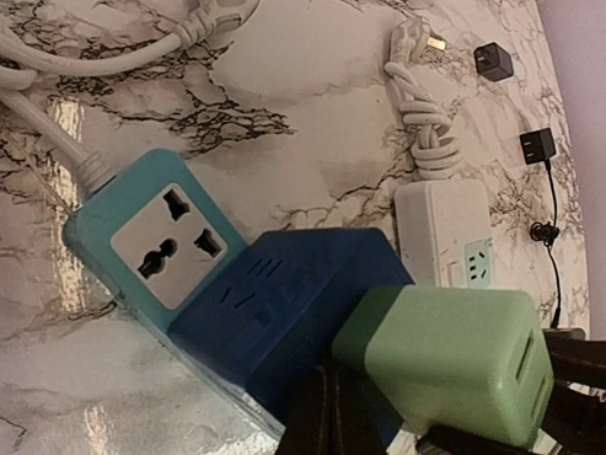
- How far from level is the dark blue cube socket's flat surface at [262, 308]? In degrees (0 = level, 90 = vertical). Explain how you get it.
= Normal (right, down, forward): x=-0.51, y=-0.73, z=-0.45
Up: x=0.61, y=-0.08, z=-0.79
Result: 84 degrees
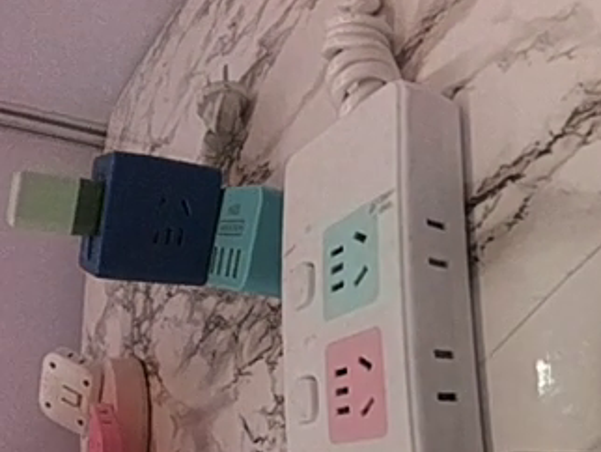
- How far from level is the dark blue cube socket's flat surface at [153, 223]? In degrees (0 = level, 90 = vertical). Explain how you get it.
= Normal (right, down, forward): x=0.47, y=0.05, z=-0.88
Up: x=-0.86, y=-0.20, z=-0.46
Result: 89 degrees
